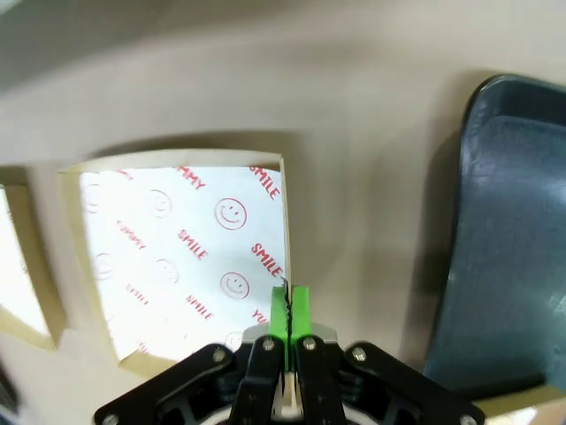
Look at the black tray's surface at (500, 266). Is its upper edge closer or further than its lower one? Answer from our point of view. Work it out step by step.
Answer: Normal (right, down, forward): [-0.11, 0.29, -0.95]
Result: closer
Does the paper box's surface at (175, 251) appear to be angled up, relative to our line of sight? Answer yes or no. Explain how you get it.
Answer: Normal (right, down, forward): [-0.13, 0.30, -0.94]
Result: no
